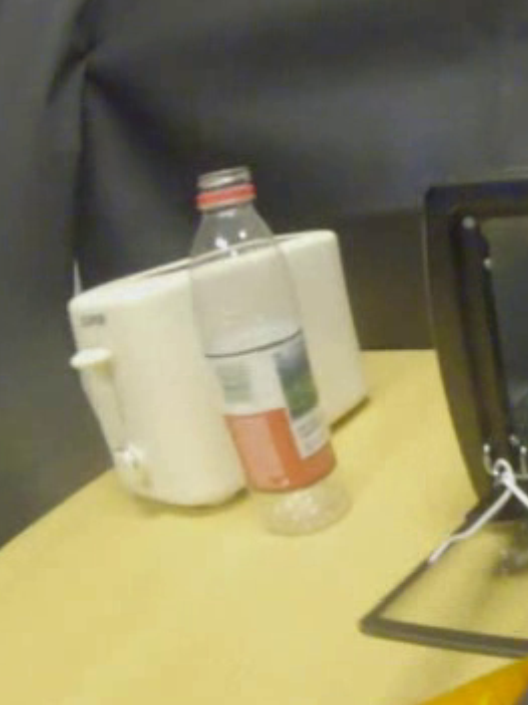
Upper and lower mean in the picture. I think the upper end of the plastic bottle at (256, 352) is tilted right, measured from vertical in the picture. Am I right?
no

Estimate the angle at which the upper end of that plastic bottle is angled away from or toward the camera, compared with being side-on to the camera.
14 deg toward the camera

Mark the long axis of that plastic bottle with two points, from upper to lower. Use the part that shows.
(227, 168) and (315, 530)

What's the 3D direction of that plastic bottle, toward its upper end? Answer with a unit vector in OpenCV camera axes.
x=-0.23, y=-0.95, z=-0.22

